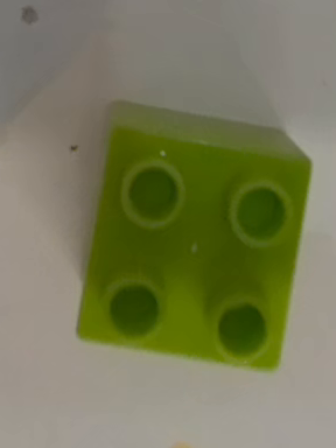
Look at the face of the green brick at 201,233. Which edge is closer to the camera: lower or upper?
upper
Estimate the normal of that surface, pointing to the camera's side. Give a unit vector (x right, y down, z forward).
(0.03, 0.36, -0.93)
